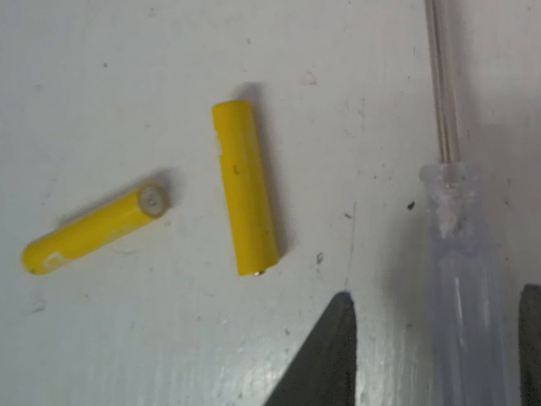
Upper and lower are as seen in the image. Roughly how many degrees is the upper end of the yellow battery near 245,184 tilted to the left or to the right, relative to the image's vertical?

10 deg to the left

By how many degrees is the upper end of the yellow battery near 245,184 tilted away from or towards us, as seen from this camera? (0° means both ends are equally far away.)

3 deg away from us

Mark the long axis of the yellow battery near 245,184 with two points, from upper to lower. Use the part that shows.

230,101 and 261,272

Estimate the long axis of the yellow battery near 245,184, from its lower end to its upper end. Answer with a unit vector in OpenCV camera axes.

x=-0.23, y=-0.97, z=-0.01

